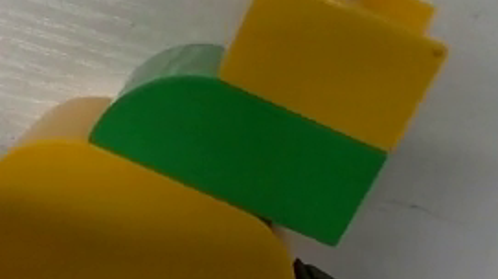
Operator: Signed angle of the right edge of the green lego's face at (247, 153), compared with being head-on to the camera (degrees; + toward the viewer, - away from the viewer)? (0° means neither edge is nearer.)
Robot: -1
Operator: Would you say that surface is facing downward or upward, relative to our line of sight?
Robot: downward
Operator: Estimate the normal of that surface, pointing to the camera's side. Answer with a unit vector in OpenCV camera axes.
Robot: (0.02, 0.27, -0.96)
